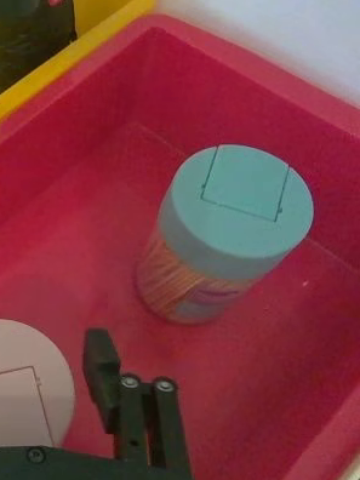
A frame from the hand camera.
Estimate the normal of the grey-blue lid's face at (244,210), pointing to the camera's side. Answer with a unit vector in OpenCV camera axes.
(0.22, -0.43, -0.88)
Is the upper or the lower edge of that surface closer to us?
lower
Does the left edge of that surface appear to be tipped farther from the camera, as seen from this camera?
no
